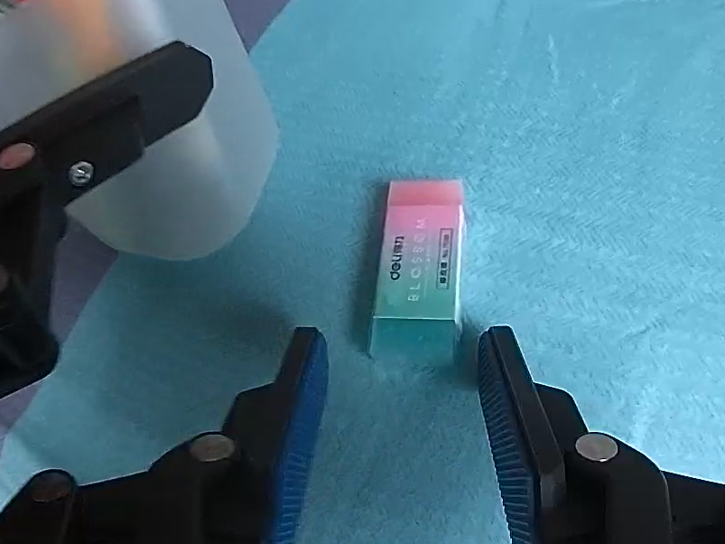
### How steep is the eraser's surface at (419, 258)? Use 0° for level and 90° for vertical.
2°.

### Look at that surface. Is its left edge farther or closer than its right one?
Farther.

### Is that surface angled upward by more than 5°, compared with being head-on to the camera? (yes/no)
Yes.

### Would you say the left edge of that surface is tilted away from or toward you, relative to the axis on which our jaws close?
Away.

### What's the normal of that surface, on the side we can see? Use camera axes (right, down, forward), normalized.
[-0.22, -0.45, -0.87]

